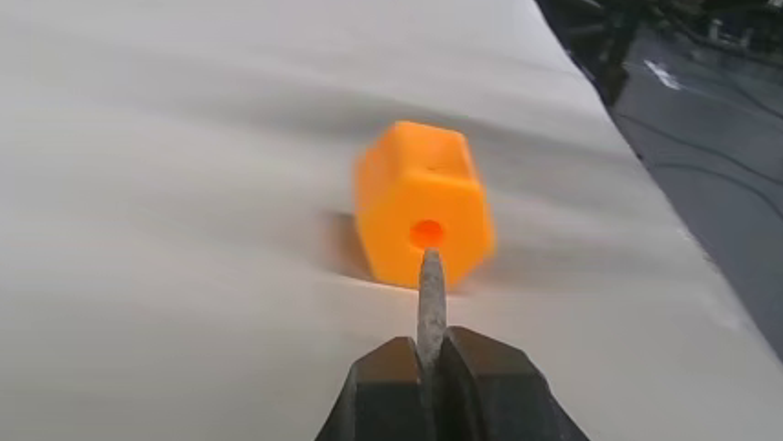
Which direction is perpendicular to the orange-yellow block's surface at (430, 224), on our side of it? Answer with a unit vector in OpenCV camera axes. (0.07, 0.50, -0.86)
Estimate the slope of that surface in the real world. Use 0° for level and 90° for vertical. 89°
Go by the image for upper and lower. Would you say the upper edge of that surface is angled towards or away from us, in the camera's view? Towards
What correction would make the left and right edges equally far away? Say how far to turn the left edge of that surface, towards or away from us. Turn it 8° away from us
